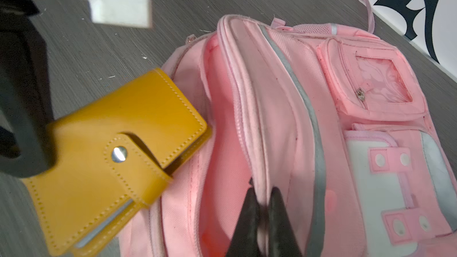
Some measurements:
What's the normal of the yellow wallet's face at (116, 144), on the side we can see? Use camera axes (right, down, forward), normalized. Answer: x=0.03, y=-0.26, z=-0.97
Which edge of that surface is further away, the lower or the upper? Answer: Upper.
